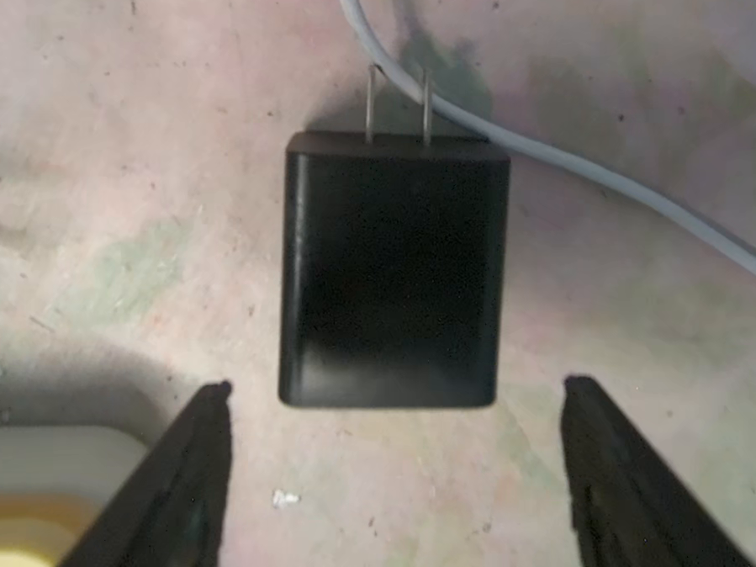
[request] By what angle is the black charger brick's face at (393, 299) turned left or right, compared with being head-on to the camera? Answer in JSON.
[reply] {"direction": "right", "degrees": 5}
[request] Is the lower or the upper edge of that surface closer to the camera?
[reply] the upper edge
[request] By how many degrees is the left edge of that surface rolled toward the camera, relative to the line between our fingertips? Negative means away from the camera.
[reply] 4
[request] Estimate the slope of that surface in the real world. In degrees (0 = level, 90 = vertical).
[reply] 1°
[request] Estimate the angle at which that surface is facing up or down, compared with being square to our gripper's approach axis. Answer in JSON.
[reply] {"direction": "up", "degrees": 23}
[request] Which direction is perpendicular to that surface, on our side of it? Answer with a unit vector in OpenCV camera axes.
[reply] x=0.06, y=0.38, z=-0.93
